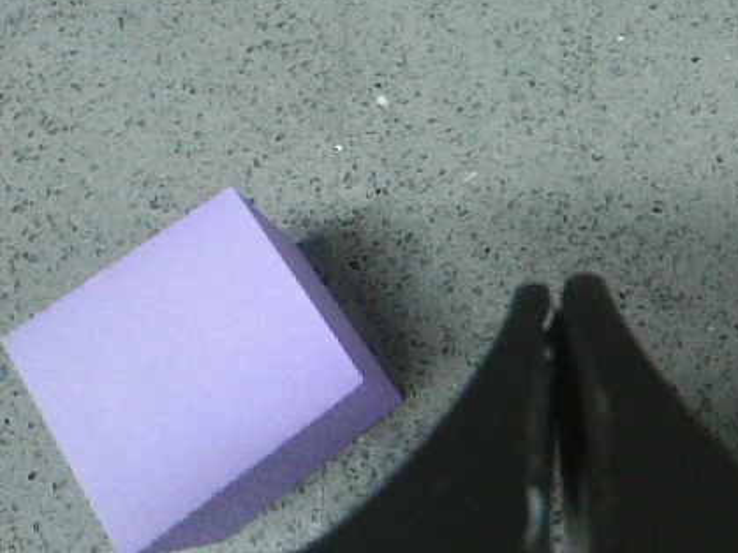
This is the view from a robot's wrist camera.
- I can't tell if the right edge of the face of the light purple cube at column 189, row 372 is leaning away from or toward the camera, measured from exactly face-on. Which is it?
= toward
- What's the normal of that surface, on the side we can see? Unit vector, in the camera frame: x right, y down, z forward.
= x=-0.18, y=-0.18, z=-0.97
